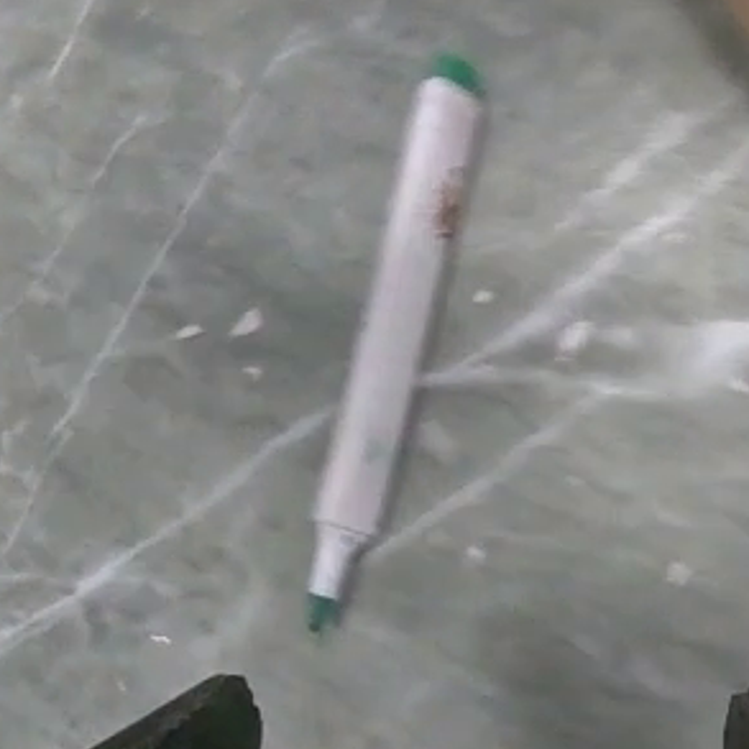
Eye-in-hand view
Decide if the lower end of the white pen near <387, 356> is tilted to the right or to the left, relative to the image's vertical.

Left

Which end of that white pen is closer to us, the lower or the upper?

Lower

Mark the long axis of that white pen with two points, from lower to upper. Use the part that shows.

<318, 633> and <463, 59>

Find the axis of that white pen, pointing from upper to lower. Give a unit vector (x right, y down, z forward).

[-0.25, 0.96, -0.13]

